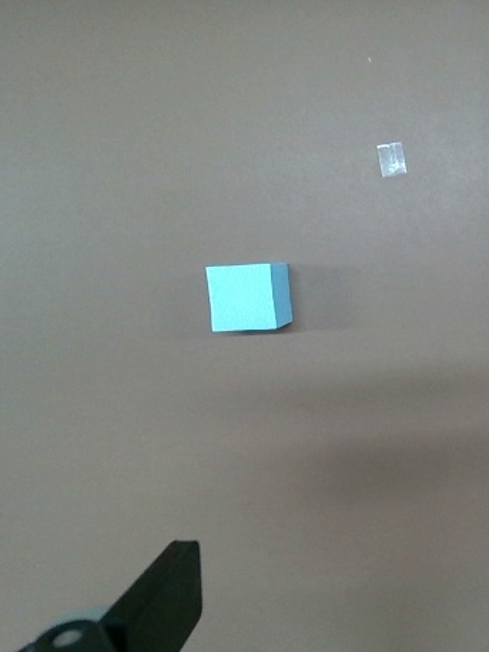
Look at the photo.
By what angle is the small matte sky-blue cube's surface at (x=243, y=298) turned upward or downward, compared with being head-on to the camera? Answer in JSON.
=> {"direction": "down", "degrees": 1}
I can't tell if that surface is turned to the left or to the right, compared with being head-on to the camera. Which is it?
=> left
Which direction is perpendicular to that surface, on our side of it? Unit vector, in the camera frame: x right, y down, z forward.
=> (-0.31, 0.07, -0.95)
